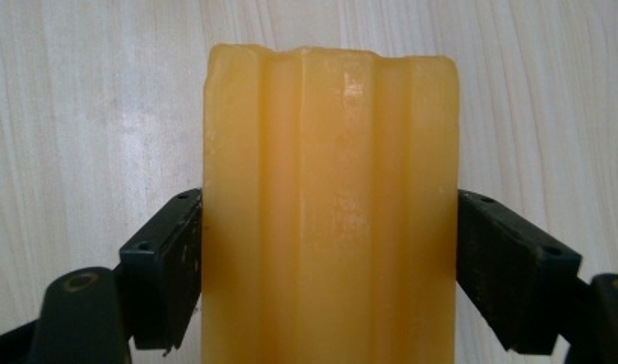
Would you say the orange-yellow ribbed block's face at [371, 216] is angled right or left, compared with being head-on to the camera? right
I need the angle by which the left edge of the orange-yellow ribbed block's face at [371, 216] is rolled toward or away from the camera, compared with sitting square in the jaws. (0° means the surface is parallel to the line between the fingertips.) 7° toward the camera
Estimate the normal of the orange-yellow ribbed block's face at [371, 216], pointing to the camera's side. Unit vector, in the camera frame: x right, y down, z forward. x=0.17, y=-0.01, z=-0.99
